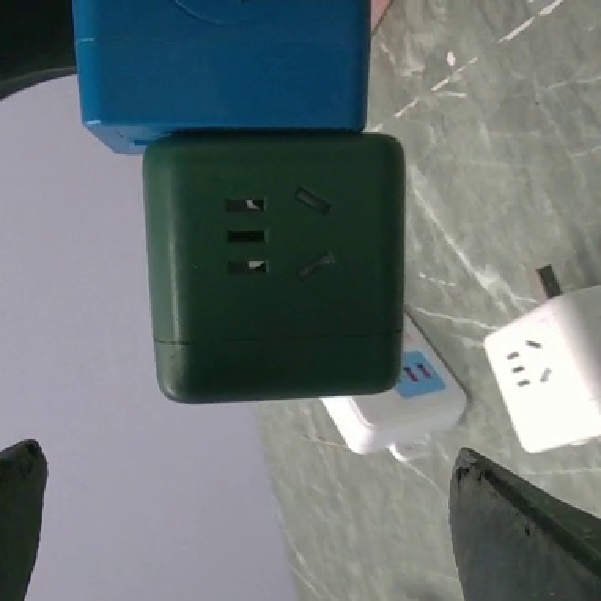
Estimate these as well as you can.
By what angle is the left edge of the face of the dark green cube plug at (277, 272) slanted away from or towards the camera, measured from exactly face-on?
Towards by 7°
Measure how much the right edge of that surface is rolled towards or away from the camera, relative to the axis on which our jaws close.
Away by 7°
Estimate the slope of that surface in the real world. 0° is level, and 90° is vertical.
73°
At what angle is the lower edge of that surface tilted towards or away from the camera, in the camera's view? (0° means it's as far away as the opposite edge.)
Away by 4°
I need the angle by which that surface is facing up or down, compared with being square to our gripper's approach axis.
Up by 38°
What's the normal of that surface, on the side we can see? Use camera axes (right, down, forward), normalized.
x=0.15, y=0.10, z=-0.98
